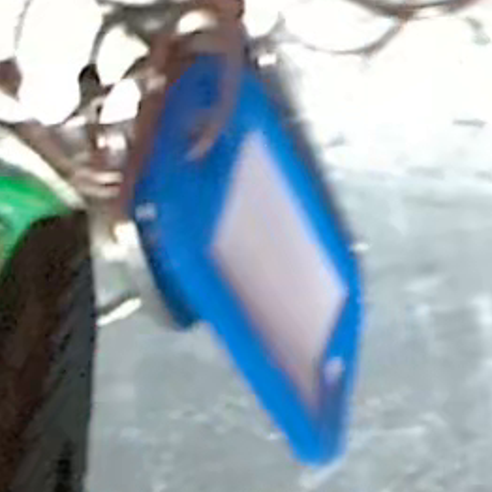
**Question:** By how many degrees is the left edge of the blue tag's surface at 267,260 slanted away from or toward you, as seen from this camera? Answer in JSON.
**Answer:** {"direction": "toward", "degrees": 63}

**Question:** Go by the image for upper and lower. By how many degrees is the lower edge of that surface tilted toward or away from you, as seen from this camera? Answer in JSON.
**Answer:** {"direction": "toward", "degrees": 1}

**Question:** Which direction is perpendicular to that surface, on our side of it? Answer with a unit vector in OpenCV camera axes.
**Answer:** (0.88, -0.01, -0.47)

